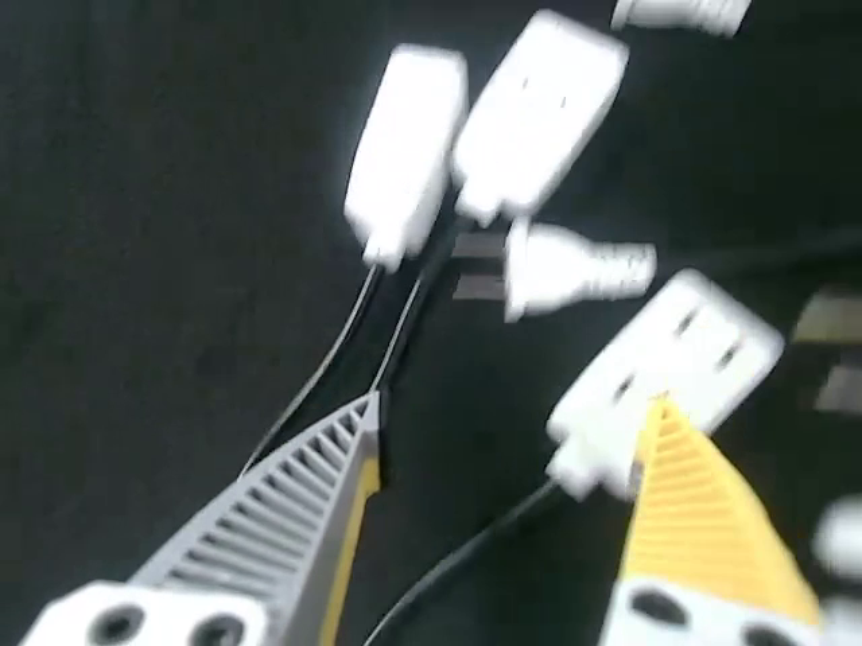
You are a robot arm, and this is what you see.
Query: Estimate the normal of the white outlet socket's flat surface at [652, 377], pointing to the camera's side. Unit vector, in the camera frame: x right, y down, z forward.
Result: x=-0.16, y=-0.22, z=-0.96
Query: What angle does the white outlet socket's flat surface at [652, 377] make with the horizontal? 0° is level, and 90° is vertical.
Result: 6 degrees
